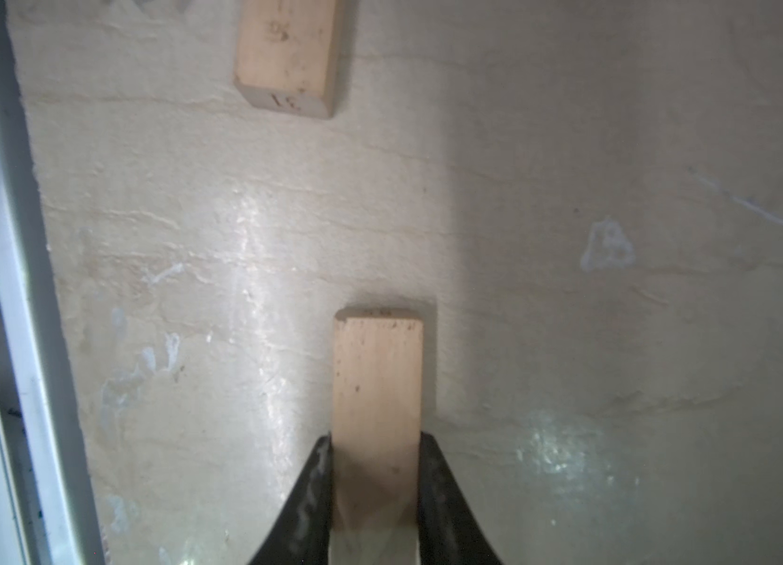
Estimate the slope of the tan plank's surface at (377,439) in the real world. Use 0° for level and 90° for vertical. 4 degrees
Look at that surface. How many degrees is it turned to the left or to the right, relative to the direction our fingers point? 0 degrees
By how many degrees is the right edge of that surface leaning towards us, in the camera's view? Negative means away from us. -1
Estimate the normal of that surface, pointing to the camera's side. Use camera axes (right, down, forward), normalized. [0.06, 0.01, -1.00]
